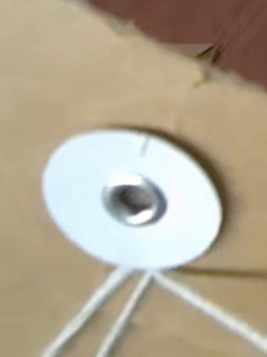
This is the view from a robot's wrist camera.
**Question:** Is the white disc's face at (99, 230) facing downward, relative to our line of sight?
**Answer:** Yes.

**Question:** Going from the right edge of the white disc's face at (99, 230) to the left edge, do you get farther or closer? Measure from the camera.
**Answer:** Farther.

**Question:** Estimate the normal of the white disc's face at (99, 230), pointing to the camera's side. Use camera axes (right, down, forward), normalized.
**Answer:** (-0.33, 0.65, -0.68)

